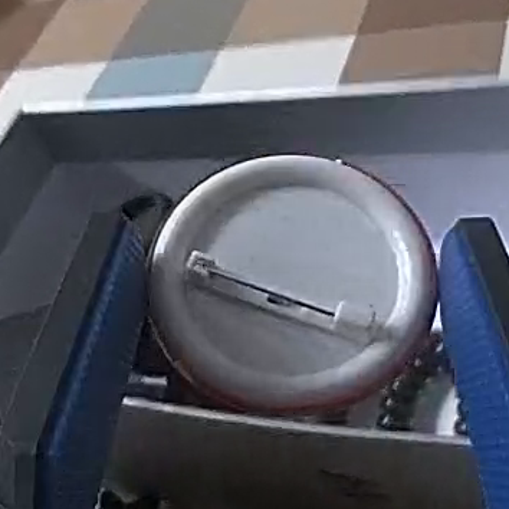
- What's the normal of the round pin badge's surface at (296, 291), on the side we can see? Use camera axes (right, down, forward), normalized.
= (-0.08, -0.34, -0.94)
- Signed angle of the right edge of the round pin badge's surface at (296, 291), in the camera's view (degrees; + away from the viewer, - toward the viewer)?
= -2
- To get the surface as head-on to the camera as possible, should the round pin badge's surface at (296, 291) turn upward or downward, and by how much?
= Turn it down by 17°
